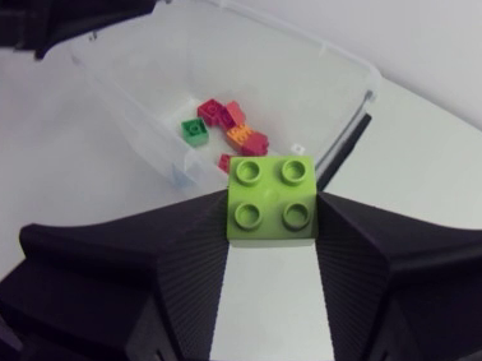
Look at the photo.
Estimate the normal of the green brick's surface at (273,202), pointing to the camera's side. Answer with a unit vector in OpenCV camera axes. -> [-0.11, -0.20, -0.97]
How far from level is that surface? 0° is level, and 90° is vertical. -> 20 degrees
